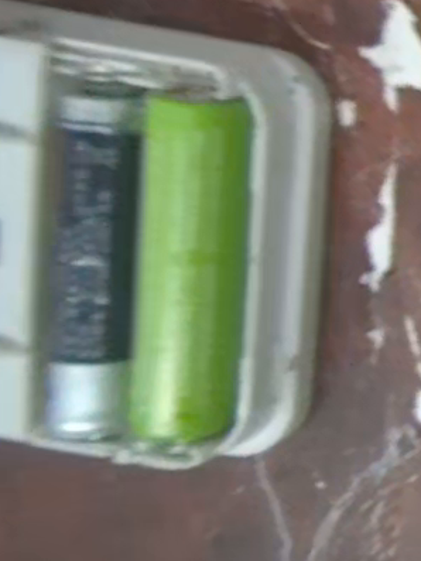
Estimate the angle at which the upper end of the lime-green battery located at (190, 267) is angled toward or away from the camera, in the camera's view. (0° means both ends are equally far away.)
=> 19° toward.
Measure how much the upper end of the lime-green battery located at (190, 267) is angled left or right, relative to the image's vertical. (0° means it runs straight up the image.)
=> 2° right.
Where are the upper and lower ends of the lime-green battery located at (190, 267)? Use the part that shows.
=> (196, 91) and (184, 448)
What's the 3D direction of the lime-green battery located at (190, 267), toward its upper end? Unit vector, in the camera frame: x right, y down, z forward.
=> (-0.02, -0.94, -0.33)
